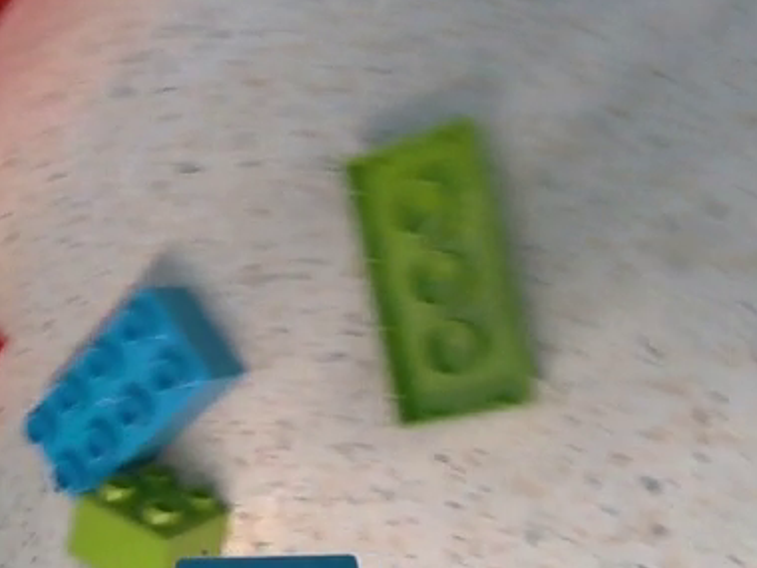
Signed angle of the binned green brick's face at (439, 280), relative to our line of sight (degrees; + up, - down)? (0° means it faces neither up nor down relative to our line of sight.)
-1
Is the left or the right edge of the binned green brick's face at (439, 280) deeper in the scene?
left
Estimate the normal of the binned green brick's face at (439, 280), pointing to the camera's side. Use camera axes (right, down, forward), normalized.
(-0.42, 0.03, -0.91)
